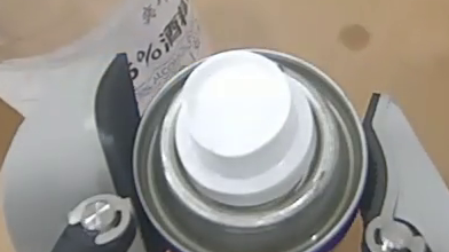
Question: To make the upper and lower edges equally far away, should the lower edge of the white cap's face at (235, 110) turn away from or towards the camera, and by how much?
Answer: turn it away from the camera by 21°

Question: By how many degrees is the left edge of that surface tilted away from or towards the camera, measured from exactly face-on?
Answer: away by 7°

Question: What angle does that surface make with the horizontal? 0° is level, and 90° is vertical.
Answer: 5°

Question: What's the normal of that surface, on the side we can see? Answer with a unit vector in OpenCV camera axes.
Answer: (-0.13, -0.32, -0.94)

